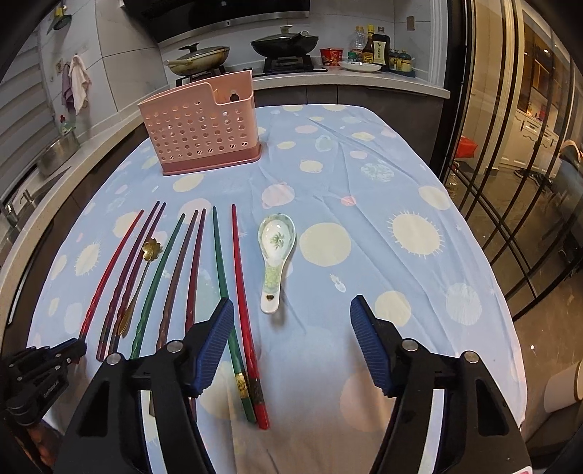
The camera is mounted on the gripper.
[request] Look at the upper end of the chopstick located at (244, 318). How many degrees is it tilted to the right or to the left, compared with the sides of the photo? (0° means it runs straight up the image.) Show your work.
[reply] Ends: upper (233, 203); lower (265, 429)
Result: 8° to the left.
